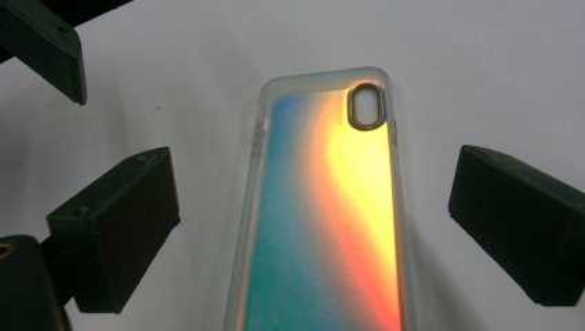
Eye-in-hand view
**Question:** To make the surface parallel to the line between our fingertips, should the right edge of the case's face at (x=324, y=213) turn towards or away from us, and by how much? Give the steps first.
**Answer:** Normal (right, down, forward): x=-0.20, y=-0.48, z=-0.85
Line between the fingertips: x=1.00, y=0.01, z=0.01
Result: turn it 12° away from us

